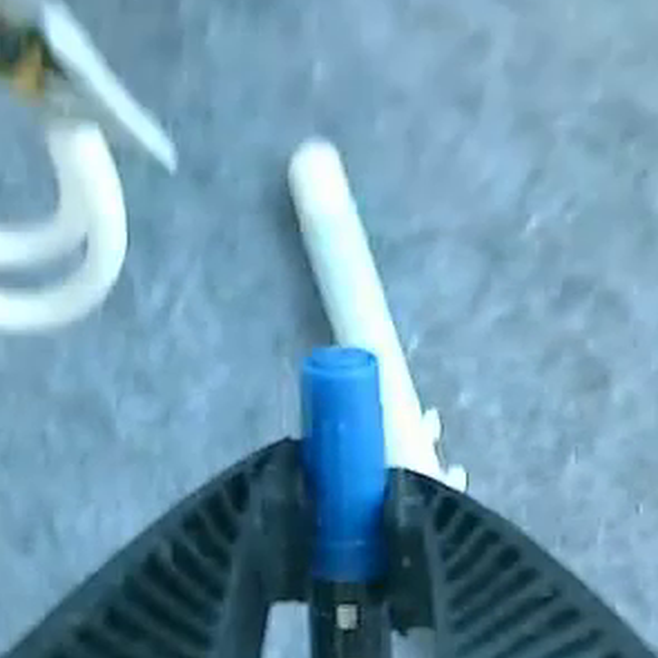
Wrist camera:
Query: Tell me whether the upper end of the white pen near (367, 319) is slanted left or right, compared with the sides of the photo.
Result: left
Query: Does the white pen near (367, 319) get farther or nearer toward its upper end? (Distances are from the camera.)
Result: farther
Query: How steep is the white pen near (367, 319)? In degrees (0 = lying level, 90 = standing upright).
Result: 0°
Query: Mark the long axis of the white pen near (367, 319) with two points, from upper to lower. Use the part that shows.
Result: (296, 144) and (438, 496)
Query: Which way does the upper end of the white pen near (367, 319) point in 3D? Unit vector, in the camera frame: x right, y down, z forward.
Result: (-0.36, -0.92, 0.17)
